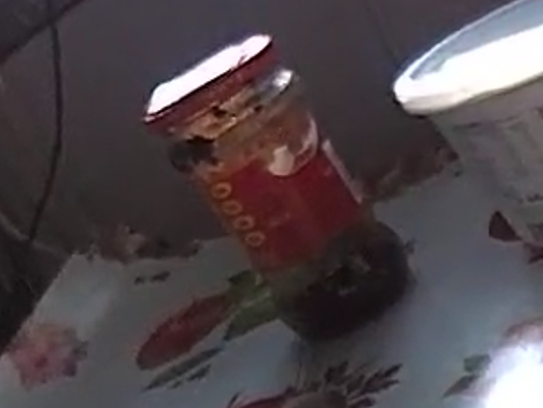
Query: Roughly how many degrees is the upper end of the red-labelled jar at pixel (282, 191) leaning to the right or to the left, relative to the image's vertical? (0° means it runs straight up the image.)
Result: 31° left
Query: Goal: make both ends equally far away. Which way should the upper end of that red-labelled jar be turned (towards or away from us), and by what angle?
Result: Turn it 15° away from us
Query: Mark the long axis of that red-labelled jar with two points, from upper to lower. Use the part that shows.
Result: (202, 58) and (362, 325)
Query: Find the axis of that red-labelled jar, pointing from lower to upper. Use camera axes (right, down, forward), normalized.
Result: x=-0.50, y=-0.82, z=-0.26
